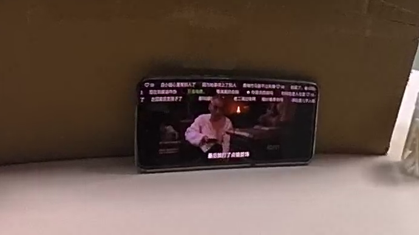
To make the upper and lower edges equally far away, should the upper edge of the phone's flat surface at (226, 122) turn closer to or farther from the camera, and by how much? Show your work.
Normal (right, down, forward): x=0.21, y=0.08, z=-0.98
Result: Turn it farther from the camera by 6°
